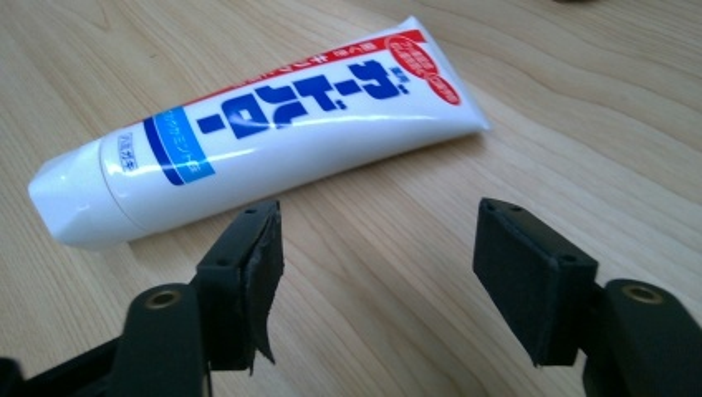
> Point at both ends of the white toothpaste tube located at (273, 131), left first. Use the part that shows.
(42, 219) and (472, 57)
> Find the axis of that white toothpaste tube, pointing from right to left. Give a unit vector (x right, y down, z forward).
(-0.93, 0.37, -0.07)
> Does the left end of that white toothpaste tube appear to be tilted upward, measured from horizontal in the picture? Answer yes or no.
no
